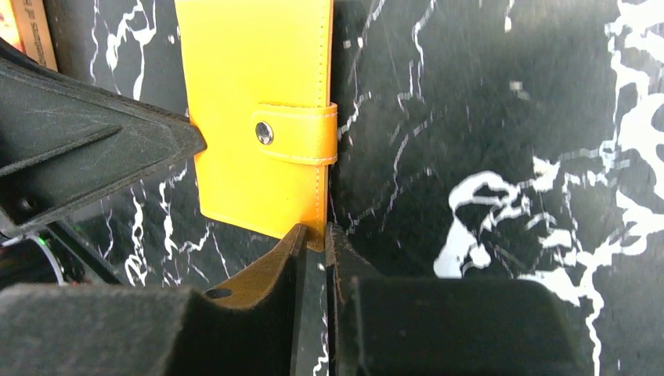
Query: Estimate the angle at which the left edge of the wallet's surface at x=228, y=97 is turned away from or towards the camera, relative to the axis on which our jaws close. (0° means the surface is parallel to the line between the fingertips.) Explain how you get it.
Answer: Normal (right, down, forward): (-0.52, 0.33, -0.79)
Line between the fingertips: (1.00, -0.01, 0.01)
Result: 32 degrees away from the camera
